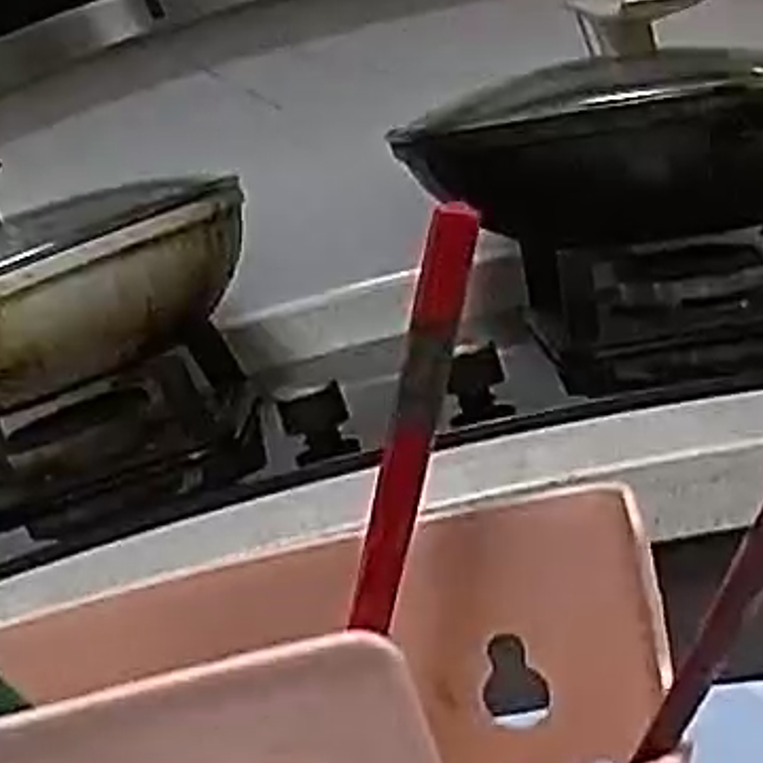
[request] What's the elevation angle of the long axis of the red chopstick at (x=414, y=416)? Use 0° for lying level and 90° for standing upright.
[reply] 63 degrees
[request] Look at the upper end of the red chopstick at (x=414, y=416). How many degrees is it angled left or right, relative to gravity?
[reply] 27 degrees right
